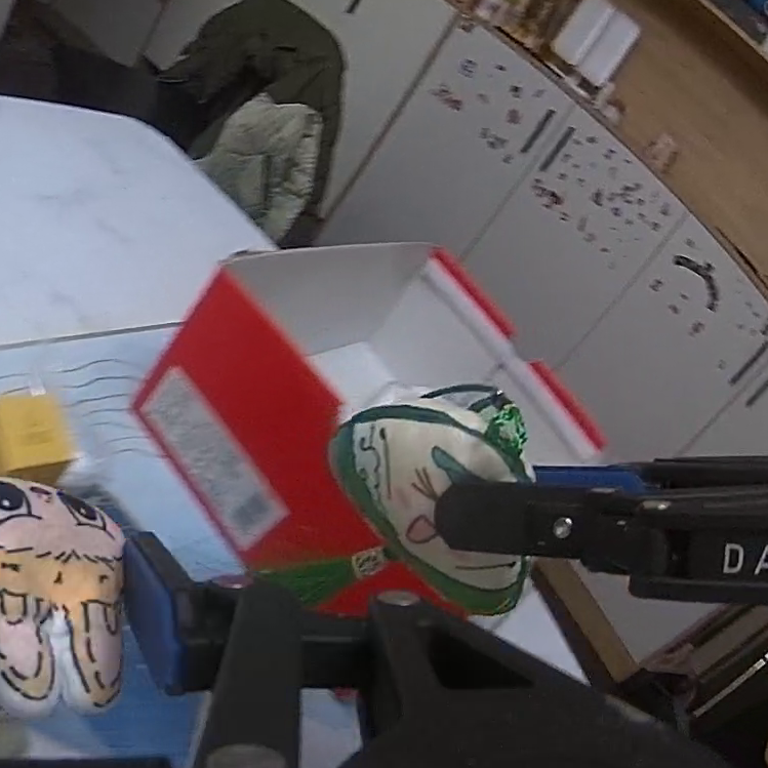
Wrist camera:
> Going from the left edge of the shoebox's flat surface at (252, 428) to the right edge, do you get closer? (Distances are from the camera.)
yes
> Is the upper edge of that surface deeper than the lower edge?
no
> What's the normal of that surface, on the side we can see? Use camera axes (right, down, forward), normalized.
x=-0.44, y=0.18, z=-0.88
